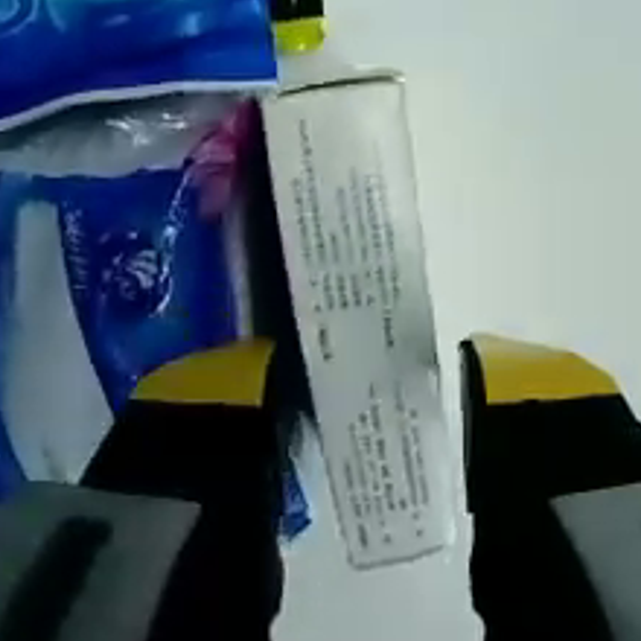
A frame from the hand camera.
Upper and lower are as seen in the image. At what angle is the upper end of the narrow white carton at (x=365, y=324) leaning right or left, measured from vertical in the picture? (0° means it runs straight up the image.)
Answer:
10° left
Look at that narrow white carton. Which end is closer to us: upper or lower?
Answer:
upper
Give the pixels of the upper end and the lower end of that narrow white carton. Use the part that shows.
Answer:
(x=325, y=81) and (x=410, y=562)
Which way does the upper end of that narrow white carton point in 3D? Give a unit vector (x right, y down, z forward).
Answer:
[-0.17, -0.93, -0.34]
